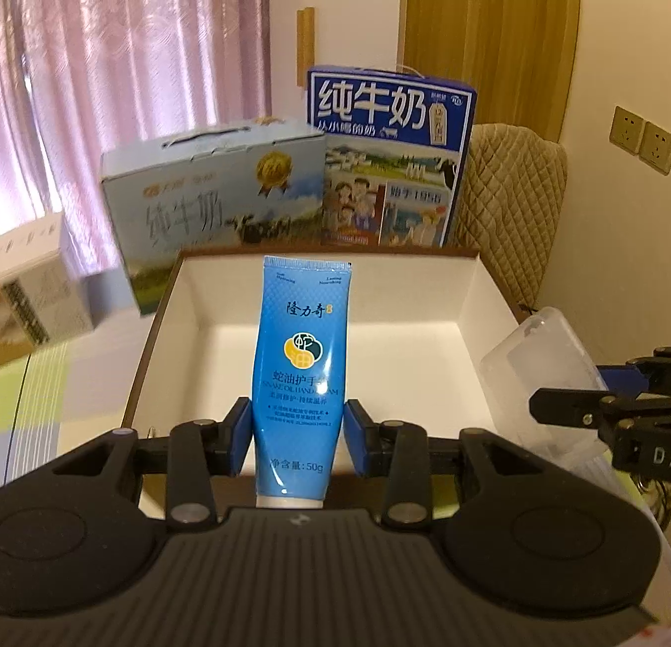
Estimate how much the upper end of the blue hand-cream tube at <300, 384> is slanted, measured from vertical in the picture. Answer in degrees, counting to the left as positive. -5
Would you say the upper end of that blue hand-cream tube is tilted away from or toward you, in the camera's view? away
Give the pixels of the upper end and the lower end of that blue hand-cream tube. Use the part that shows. <310, 259> and <290, 509>
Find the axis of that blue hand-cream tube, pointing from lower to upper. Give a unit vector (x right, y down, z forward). x=0.04, y=-0.92, z=0.38
